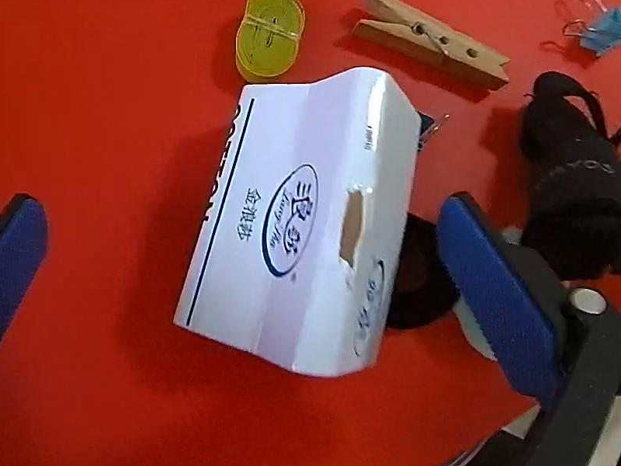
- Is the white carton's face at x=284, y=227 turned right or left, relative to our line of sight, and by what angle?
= 38° left
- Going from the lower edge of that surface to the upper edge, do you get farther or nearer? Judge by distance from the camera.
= farther
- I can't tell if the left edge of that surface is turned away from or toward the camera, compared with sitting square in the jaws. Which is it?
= away
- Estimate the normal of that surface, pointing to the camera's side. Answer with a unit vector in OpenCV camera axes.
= x=-0.57, y=-0.20, z=-0.80
